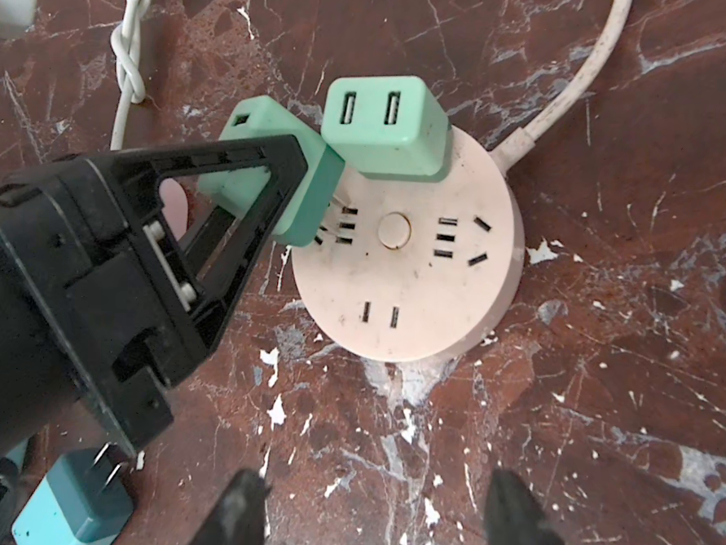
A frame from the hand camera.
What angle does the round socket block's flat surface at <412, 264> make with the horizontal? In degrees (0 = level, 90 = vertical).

0 degrees.

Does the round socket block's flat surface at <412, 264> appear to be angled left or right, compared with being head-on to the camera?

Left.

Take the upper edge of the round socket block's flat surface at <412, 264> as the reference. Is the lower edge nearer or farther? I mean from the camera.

Nearer.

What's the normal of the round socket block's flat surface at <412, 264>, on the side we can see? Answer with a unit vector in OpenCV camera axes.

x=-0.38, y=-0.16, z=-0.91

